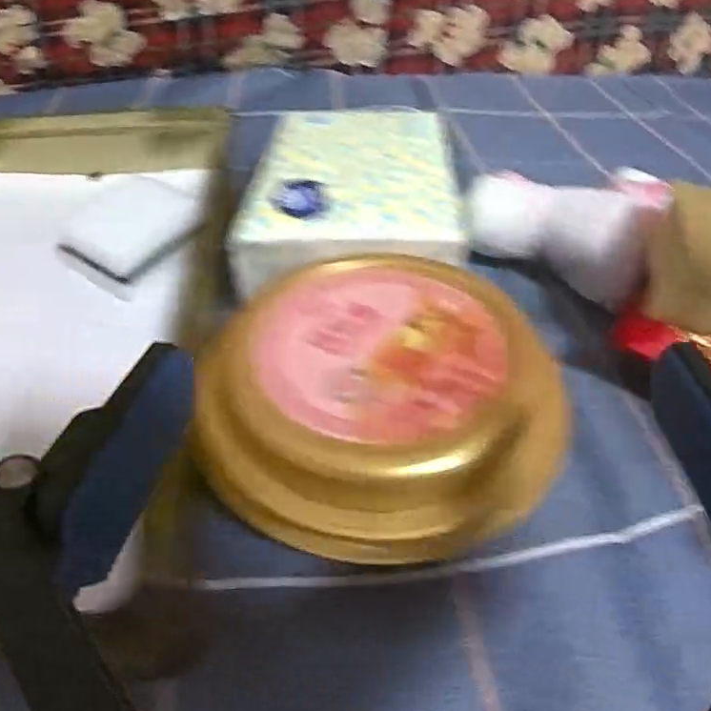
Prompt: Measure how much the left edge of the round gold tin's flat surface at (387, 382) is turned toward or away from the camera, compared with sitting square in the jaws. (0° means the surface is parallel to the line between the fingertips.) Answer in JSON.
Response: {"direction": "toward", "degrees": 3}

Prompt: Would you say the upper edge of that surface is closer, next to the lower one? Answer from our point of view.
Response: no

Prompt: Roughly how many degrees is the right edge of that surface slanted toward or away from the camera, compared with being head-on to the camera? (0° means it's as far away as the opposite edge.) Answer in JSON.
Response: {"direction": "away", "degrees": 2}

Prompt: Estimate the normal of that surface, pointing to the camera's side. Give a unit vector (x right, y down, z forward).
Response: [0.00, -0.69, -0.72]

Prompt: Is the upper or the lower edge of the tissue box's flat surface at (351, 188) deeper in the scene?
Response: upper

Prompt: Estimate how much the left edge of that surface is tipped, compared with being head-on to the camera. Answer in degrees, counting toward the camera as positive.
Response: -1

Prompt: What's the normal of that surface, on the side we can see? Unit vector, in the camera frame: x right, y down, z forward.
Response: [-0.02, -0.67, -0.74]

